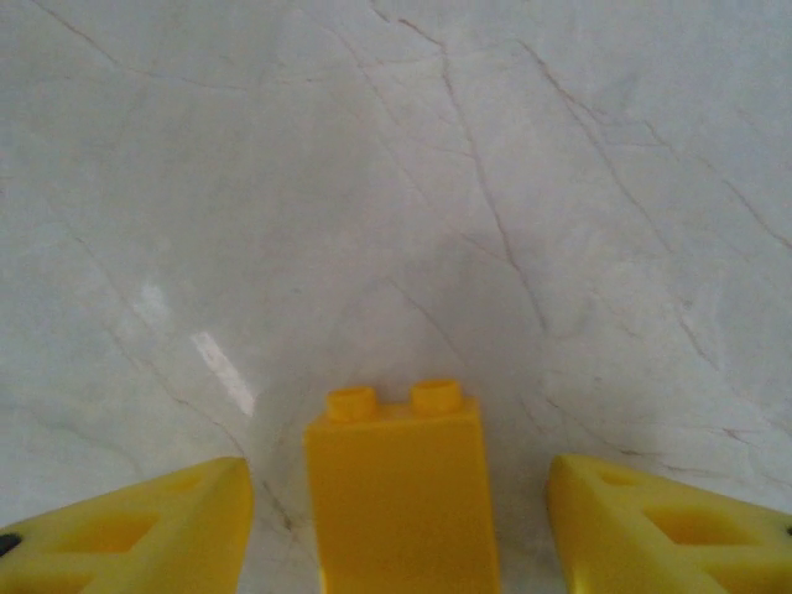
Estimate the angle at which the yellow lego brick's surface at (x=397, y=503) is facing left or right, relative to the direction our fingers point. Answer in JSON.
{"direction": "left", "degrees": 8}
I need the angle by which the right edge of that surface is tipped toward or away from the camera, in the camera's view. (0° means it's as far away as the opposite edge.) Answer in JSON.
{"direction": "toward", "degrees": 8}
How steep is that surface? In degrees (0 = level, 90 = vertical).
1°
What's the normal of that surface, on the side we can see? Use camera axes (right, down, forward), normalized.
[-0.13, 0.03, -0.99]
